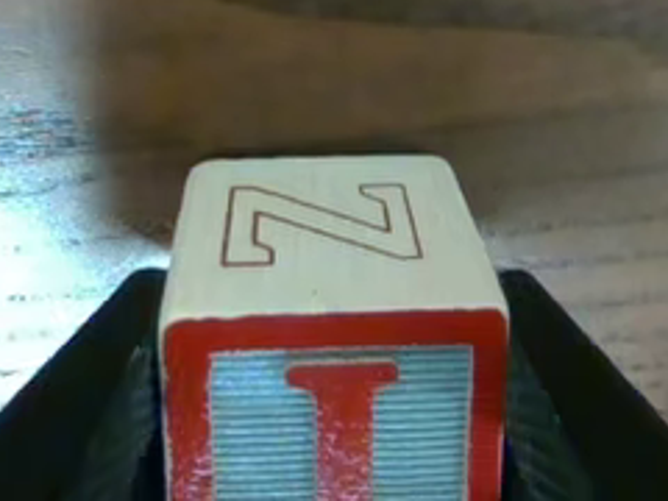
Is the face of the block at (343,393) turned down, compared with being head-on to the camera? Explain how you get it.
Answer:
Normal (right, down, forward): x=0.08, y=0.46, z=-0.88
Result: yes
